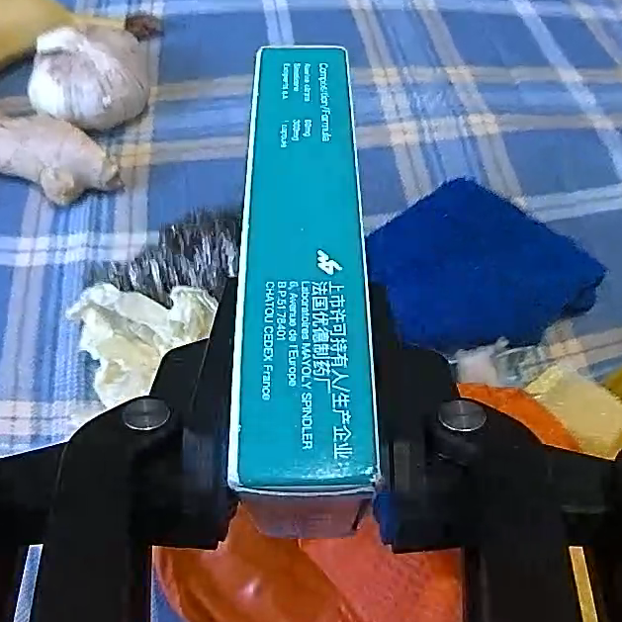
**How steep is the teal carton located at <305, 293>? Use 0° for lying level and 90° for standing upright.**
1 degree

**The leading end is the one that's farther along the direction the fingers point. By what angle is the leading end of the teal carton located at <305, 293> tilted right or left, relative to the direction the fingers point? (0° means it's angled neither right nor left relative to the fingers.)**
1 degree right

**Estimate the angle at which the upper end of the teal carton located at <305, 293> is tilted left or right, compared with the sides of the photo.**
1 degree right

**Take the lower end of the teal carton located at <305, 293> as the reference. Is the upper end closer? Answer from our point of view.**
no

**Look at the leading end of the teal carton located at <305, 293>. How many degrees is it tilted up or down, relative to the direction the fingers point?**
31 degrees up

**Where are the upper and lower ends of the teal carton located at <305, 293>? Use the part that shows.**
<309, 46> and <302, 536>

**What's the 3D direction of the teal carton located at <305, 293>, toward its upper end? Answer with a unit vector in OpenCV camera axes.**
x=0.01, y=-0.89, z=0.46

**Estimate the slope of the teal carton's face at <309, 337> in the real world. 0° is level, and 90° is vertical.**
4 degrees

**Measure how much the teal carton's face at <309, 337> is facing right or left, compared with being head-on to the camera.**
1 degree right

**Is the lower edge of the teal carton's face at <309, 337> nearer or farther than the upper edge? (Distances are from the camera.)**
nearer

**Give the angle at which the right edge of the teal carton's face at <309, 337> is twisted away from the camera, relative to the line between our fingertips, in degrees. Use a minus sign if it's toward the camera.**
0

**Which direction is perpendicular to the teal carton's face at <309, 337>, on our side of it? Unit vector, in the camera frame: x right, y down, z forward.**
x=0.02, y=-0.45, z=-0.89

